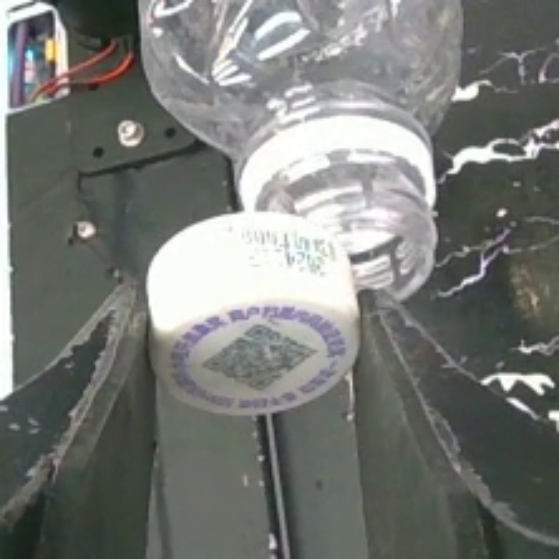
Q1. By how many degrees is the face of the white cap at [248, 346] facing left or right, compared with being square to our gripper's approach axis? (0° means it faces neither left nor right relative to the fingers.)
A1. 8° right

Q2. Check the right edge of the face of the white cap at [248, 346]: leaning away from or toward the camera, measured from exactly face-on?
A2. away

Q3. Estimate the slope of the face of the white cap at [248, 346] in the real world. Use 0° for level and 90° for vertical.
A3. 75°

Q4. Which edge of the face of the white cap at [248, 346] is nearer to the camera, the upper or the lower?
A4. upper

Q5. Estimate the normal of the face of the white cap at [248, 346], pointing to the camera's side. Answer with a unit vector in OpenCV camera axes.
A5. [0.14, 0.80, -0.58]

